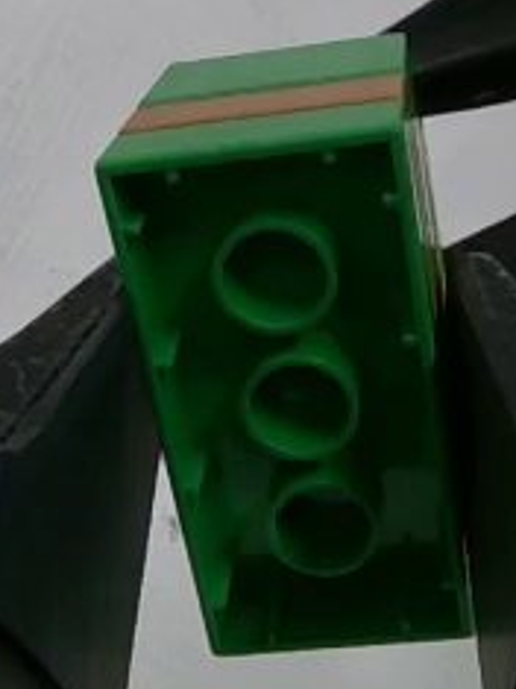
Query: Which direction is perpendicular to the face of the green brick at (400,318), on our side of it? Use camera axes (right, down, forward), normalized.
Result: [-0.08, 0.43, -0.90]
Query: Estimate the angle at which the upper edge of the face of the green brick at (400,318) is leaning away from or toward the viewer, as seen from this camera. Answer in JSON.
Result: {"direction": "toward", "degrees": 24}
